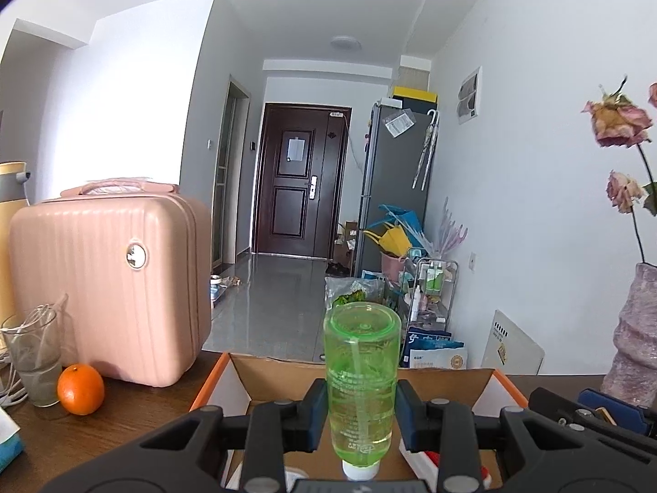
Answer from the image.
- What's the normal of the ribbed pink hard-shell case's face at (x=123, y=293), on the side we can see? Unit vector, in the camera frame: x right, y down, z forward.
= [0.03, 0.19, -0.98]
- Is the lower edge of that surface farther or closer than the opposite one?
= farther
